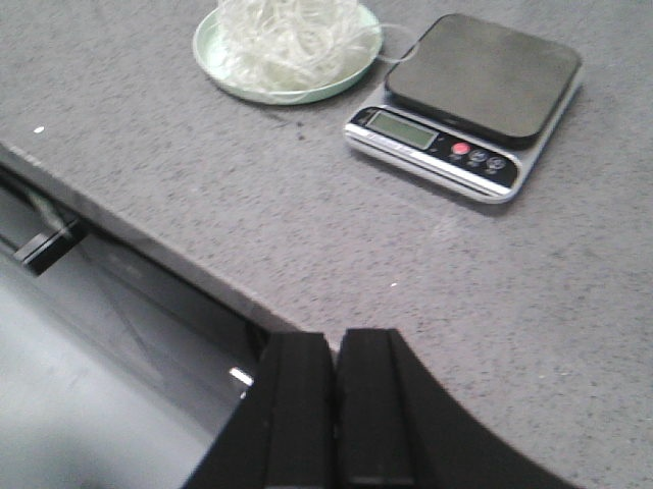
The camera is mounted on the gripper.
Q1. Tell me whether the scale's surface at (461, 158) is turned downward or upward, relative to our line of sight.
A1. Up.

